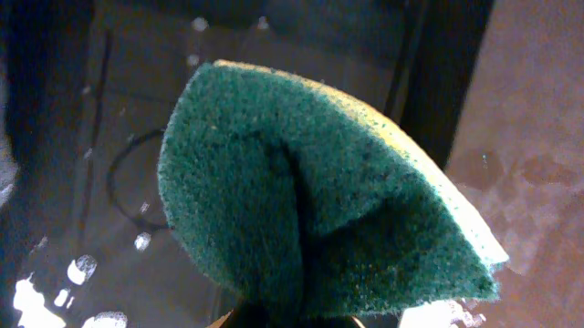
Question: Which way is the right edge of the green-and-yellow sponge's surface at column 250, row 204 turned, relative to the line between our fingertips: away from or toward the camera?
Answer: toward the camera

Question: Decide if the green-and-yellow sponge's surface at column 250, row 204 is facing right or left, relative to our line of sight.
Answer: left

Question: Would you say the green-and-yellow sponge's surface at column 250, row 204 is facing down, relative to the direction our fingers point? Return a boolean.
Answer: false

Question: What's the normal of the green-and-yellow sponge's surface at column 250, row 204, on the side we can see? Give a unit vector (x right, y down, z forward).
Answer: x=-0.23, y=-0.03, z=-0.97

